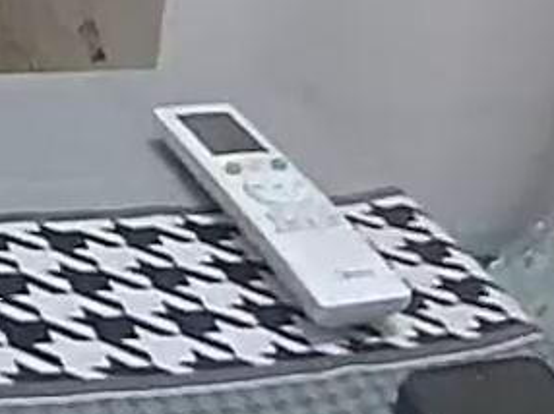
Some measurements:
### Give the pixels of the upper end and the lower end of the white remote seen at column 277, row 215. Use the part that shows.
column 170, row 93 and column 377, row 341

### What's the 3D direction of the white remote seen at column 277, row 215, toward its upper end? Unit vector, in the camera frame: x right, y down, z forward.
x=-0.46, y=-0.47, z=0.76

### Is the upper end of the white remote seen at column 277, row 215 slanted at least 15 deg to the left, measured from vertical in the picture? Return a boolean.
True

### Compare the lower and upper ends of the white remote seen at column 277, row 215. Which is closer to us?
Lower.

